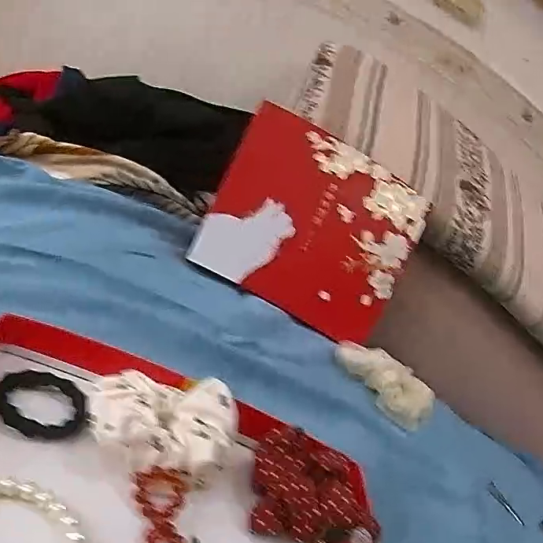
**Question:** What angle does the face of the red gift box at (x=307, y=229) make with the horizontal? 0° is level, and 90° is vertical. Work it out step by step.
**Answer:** Normal (right, down, forward): x=0.18, y=0.01, z=-0.98
Up: x=0.48, y=-0.83, z=-0.28
Result: 70°.

